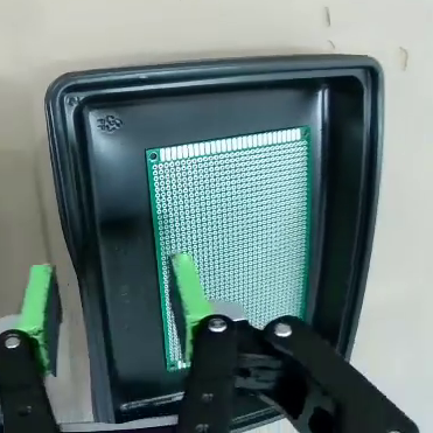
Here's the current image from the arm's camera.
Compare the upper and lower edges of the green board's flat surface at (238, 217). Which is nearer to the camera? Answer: the upper edge
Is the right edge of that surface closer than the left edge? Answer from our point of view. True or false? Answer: false
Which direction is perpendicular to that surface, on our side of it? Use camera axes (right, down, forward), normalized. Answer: [0.36, 0.35, -0.87]
